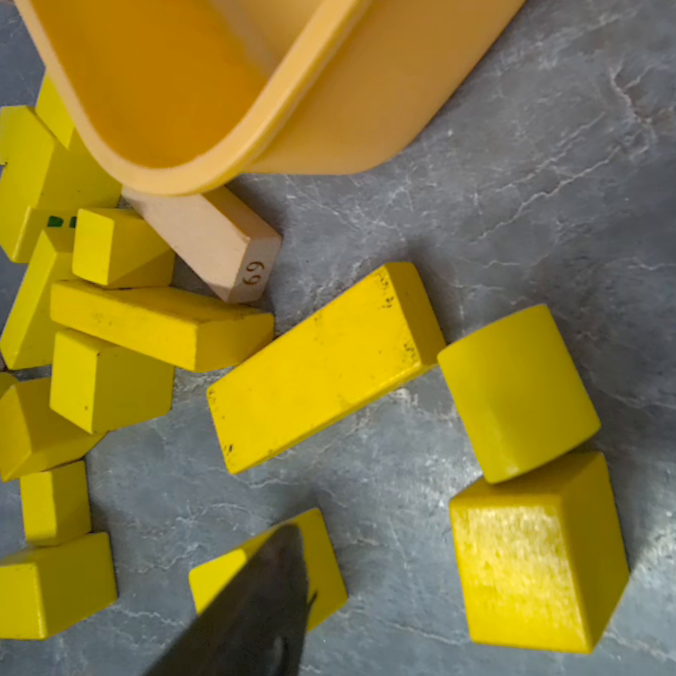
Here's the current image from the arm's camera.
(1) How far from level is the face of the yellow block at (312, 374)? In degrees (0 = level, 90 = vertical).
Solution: 2°
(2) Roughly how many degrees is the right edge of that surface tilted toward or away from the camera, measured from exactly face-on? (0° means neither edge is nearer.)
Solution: 45° toward the camera
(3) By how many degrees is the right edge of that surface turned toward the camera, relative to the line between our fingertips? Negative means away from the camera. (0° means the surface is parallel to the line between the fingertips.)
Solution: 27
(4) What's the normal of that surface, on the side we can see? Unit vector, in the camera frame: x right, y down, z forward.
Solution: (-0.67, 0.14, -0.73)
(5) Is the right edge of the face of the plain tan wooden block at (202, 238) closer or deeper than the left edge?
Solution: Closer
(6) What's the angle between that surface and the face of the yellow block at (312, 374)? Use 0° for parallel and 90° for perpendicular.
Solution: 1°
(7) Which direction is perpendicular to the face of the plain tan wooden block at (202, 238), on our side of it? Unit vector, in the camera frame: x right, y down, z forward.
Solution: (-0.68, 0.13, -0.72)
